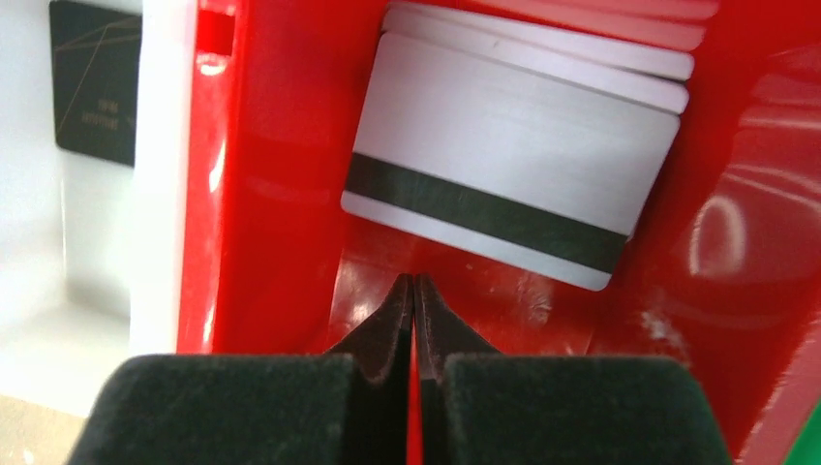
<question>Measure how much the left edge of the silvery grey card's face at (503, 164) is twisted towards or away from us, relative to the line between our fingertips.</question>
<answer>8 degrees away</answer>
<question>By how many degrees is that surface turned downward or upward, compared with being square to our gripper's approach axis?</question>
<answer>39 degrees up</answer>
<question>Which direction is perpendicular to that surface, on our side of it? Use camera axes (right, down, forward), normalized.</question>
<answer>(-0.17, 0.20, -0.97)</answer>
